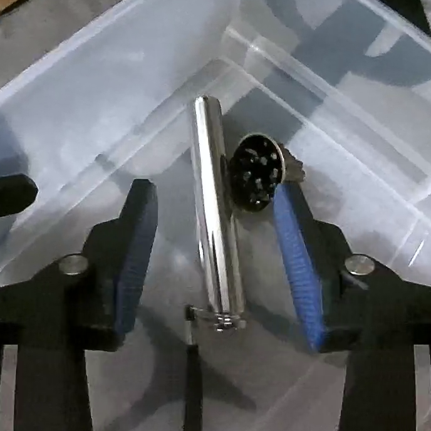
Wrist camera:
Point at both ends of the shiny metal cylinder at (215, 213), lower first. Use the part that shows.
(227, 329) and (203, 96)

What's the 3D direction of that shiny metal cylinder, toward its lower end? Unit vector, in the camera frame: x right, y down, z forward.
(0.10, 0.97, -0.21)

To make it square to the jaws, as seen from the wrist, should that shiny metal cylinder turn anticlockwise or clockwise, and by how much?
Turn it 8 deg clockwise

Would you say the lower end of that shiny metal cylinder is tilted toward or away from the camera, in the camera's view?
Toward the camera

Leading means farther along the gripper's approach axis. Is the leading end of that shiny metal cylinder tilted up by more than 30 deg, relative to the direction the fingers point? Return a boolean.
True

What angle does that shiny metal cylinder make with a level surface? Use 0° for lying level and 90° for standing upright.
2 deg

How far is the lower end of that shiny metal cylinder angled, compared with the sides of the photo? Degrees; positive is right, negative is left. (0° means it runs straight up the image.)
6

